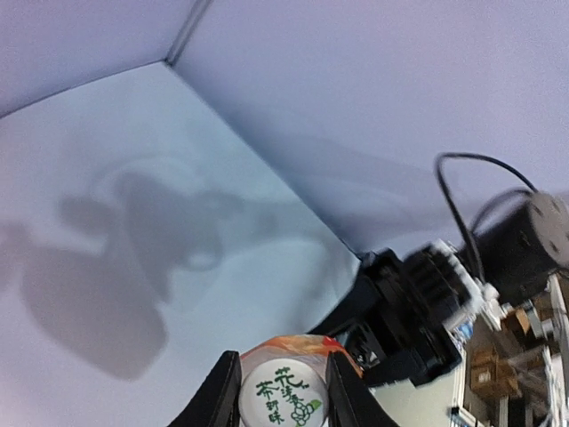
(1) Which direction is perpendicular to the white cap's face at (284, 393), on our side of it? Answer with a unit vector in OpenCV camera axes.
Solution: (0.07, -0.68, -0.73)
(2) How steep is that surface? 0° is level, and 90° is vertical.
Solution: 33 degrees
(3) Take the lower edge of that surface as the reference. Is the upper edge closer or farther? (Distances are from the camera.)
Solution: farther
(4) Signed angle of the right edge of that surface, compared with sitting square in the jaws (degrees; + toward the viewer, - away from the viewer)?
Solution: -4
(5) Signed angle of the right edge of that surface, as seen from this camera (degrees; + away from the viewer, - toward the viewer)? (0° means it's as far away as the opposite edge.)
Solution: 4
